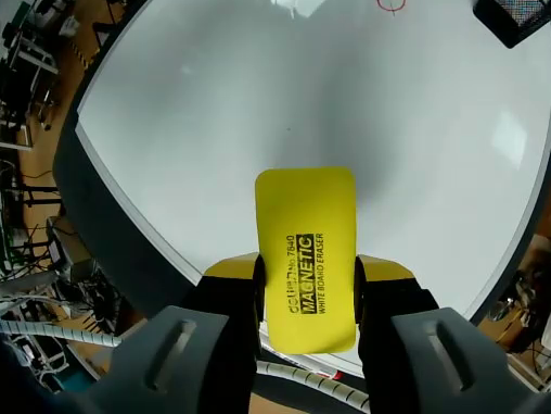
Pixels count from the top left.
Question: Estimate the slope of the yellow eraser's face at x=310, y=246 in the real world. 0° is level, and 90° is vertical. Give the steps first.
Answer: Normal (right, down, forward): [-0.12, -0.04, -0.99]
Up: [-0.19, 0.13, -0.97]
Result: 11 degrees

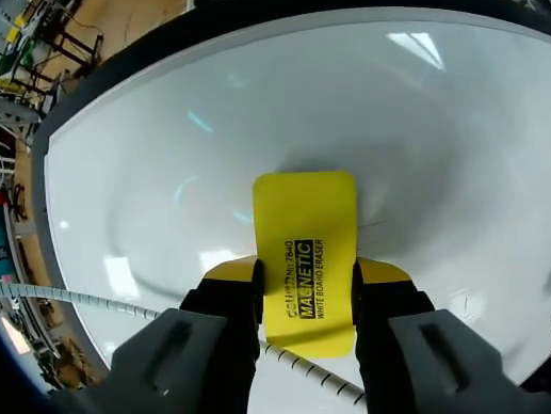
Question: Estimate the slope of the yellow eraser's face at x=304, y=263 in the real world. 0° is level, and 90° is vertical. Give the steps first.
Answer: Normal (right, down, forward): [-0.17, 0.04, -0.99]
Up: [-0.18, 0.10, -0.98]
Result: 4 degrees

